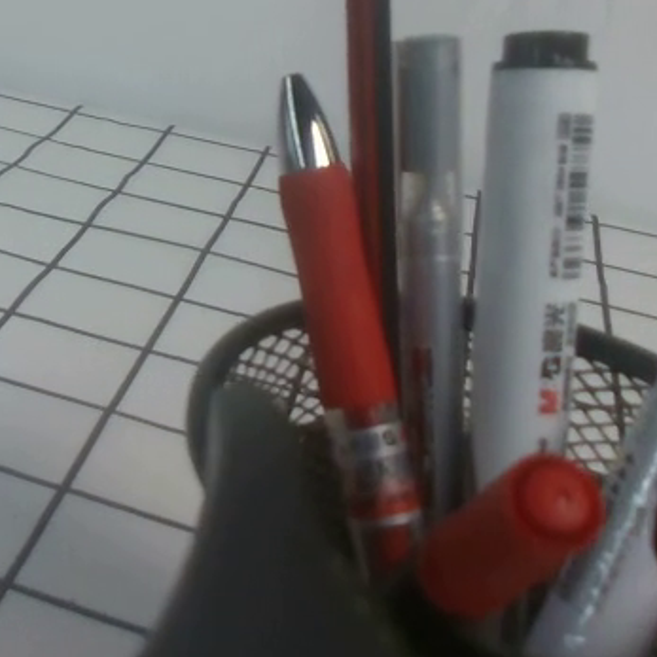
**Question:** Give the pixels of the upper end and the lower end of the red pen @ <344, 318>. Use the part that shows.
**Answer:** <295, 74> and <397, 574>

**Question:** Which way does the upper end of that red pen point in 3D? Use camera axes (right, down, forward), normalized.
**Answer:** [-0.18, -0.98, -0.03]

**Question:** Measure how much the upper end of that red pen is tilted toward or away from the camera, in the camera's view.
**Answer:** 1° toward

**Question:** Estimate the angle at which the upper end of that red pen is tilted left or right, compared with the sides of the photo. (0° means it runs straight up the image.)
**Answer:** 11° left

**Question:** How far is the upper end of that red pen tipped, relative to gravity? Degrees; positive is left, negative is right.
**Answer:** 25

